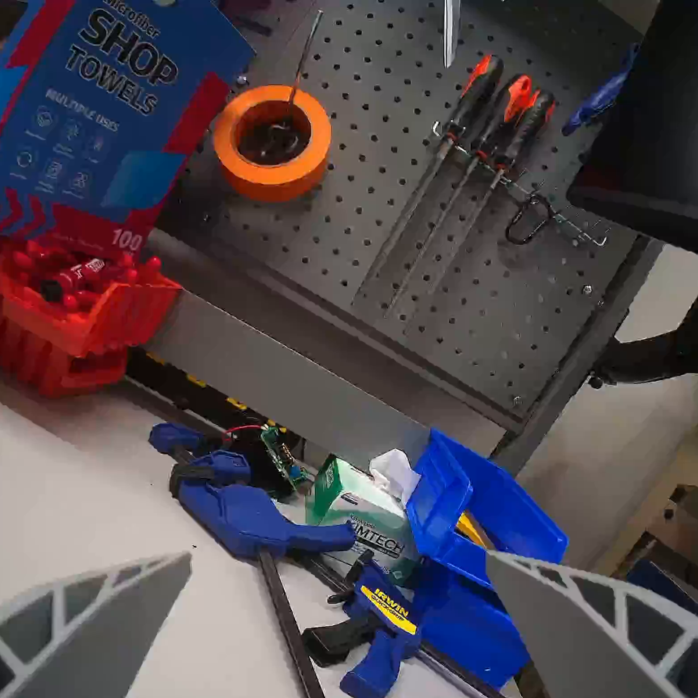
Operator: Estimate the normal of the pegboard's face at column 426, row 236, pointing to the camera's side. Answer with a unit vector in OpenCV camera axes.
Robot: x=-0.01, y=0.07, z=-1.00
